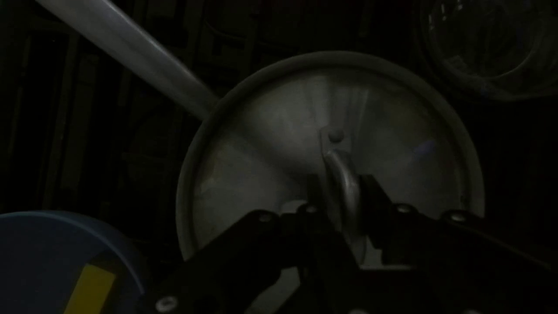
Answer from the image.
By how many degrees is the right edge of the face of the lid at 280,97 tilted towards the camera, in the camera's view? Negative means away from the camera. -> -1
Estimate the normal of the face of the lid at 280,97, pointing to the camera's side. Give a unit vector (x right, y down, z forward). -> (0.01, 0.04, -1.00)
